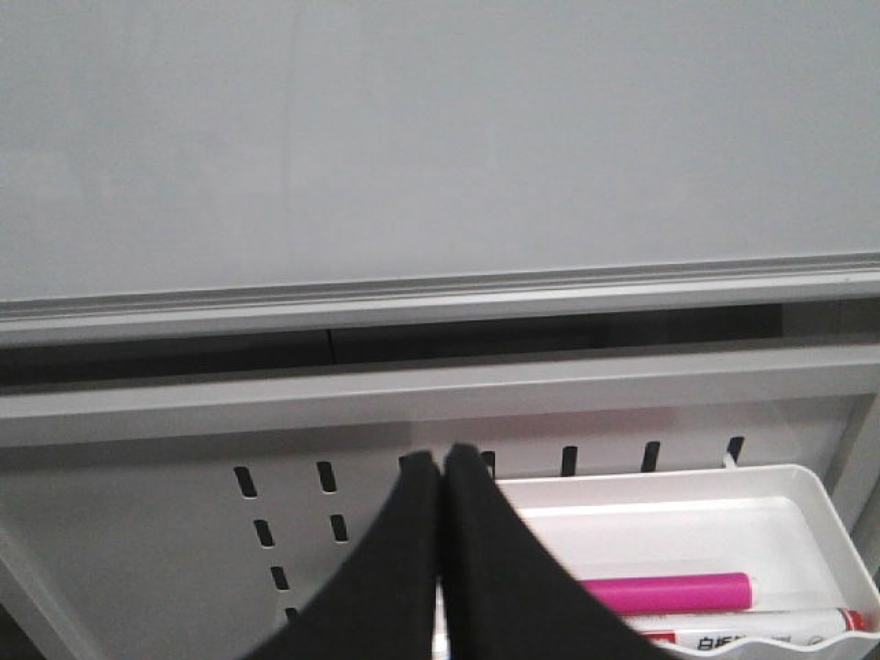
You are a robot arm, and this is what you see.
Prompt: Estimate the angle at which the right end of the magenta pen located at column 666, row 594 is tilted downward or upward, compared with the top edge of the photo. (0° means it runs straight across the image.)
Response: Up by 1 deg

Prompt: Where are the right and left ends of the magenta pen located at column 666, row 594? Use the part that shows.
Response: column 756, row 592 and column 582, row 595

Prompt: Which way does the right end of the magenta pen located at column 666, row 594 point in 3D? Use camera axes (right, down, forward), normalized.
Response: (1.00, -0.03, -0.03)

